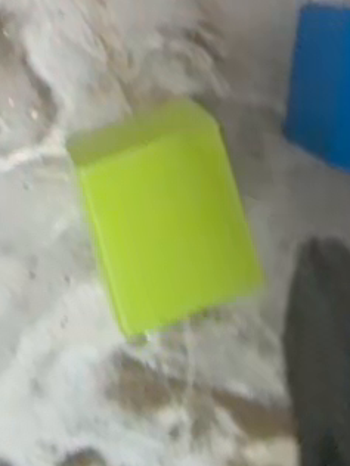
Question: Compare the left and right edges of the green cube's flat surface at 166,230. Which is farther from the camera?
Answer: The right edge

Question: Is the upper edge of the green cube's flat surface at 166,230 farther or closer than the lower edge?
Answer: Closer

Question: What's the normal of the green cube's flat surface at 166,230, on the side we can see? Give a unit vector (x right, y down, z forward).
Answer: x=0.19, y=0.22, z=-0.96

